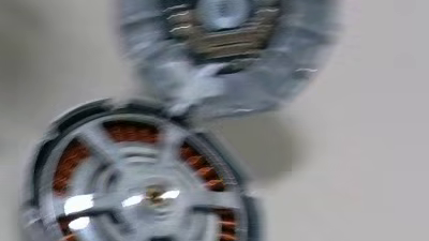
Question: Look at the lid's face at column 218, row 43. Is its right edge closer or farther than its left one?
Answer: Farther

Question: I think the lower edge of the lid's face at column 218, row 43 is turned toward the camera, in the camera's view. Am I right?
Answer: Yes

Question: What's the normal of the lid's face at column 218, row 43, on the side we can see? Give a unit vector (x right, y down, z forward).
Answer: x=0.16, y=-0.38, z=-0.91

